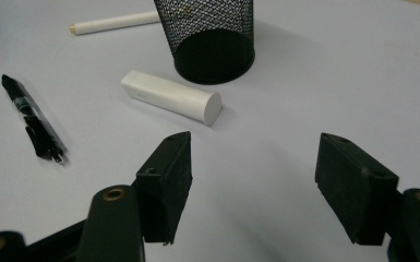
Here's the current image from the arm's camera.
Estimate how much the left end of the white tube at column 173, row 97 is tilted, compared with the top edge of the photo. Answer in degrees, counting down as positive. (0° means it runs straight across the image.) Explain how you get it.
Ends: left column 121, row 80; right column 219, row 112
Result: -18
